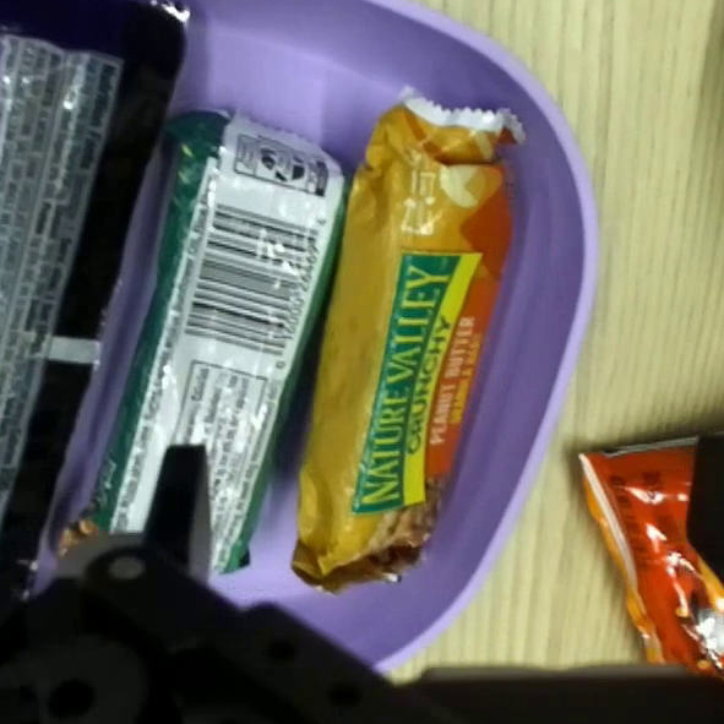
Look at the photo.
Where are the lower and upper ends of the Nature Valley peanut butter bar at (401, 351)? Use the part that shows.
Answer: (349, 594) and (455, 100)
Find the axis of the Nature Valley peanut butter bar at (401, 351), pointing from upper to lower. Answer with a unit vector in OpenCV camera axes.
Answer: x=-0.19, y=0.95, z=0.26
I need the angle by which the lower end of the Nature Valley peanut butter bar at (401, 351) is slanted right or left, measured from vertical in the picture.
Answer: 12 degrees left
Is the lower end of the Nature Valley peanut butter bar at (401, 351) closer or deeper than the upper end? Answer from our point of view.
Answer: deeper
